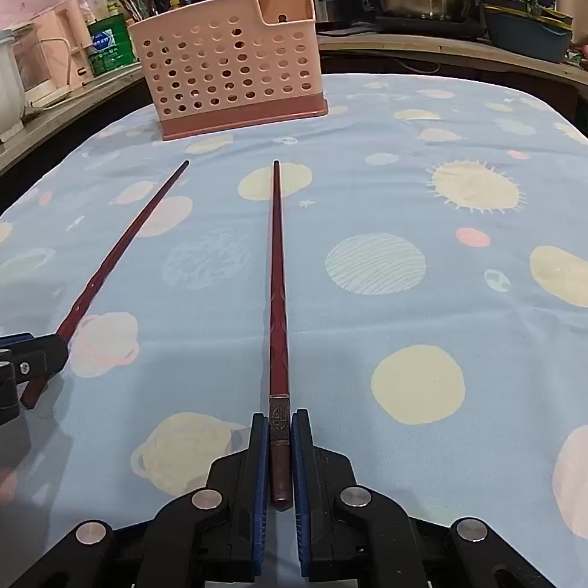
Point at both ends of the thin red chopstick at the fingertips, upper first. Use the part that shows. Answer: (x=276, y=161) and (x=281, y=509)
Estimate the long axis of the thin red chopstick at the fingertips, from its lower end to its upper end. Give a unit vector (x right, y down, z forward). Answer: (-0.04, -0.66, 0.75)
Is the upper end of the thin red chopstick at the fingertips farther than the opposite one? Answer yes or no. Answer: Yes.
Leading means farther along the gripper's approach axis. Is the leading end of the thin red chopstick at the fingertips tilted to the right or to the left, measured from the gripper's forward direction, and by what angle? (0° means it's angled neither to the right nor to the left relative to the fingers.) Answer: 1° left.
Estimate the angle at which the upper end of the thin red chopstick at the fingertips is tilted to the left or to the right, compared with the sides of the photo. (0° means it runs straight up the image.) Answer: 1° left.
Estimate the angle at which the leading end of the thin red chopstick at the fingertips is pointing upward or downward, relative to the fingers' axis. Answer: 33° up.
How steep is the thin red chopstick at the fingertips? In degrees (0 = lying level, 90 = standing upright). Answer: 3°.
